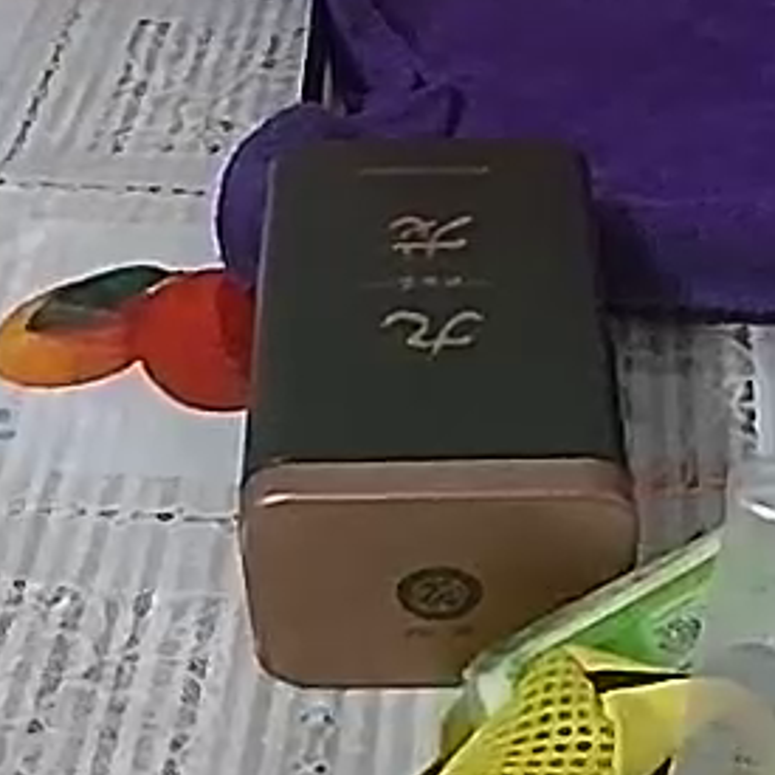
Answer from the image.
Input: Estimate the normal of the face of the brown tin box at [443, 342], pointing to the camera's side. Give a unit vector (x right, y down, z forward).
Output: [-0.03, -0.71, -0.71]
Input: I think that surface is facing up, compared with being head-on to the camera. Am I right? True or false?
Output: true
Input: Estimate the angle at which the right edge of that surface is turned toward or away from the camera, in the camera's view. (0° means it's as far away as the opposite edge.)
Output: 1 degree toward the camera
